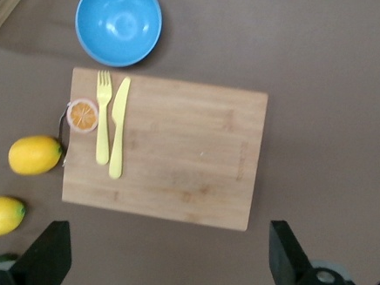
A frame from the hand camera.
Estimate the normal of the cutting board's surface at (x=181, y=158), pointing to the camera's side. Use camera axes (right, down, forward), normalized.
(-0.09, 0.22, -0.97)
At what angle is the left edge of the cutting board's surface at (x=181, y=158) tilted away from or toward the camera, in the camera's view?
Away by 7 degrees
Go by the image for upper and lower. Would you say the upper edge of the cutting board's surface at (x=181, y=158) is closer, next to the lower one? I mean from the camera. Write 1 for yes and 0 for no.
1
